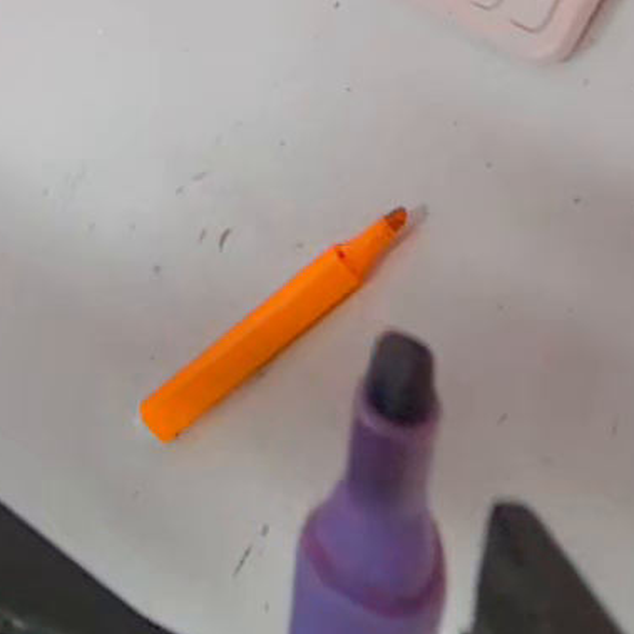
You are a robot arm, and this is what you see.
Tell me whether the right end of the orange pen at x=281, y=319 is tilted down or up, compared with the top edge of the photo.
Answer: Up.
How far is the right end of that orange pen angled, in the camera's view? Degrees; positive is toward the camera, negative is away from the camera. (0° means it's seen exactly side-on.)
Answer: 22
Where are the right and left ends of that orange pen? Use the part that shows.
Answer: x=409, y=213 and x=149, y=429
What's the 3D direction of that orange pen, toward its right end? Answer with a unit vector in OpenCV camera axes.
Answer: x=0.75, y=-0.56, z=-0.35
